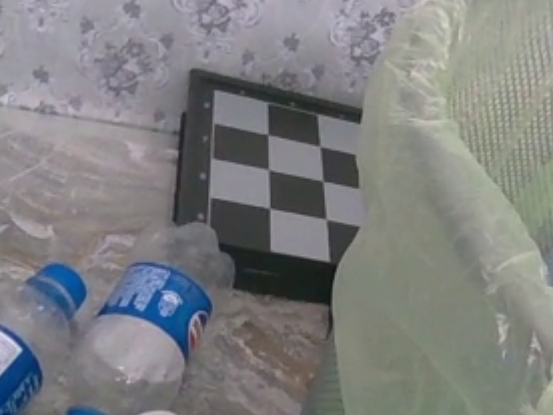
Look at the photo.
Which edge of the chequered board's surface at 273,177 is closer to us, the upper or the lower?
the lower edge
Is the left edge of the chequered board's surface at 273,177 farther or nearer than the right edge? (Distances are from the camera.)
nearer
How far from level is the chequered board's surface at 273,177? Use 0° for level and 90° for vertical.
1 degree
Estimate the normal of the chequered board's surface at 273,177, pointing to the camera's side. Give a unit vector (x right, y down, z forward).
[0.26, -0.73, -0.64]
